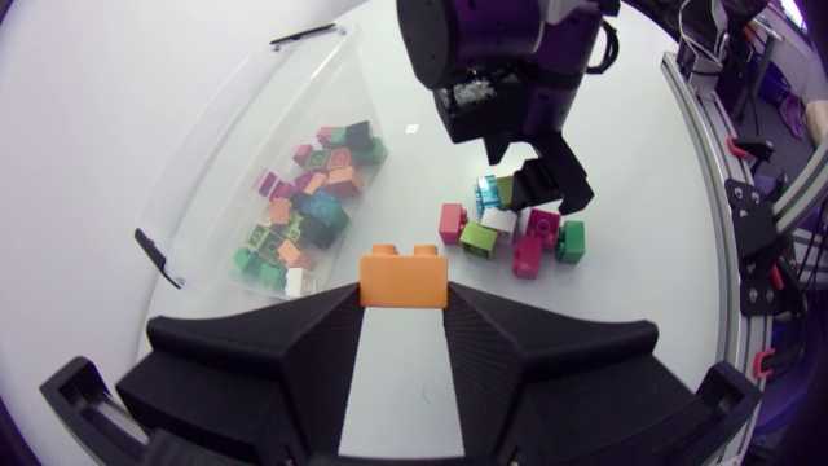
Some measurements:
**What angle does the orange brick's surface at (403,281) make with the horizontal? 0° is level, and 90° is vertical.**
23 degrees.

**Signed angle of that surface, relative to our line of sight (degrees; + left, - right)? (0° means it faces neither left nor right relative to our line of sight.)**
2

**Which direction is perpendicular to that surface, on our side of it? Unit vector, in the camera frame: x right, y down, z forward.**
x=0.01, y=-0.15, z=-0.99

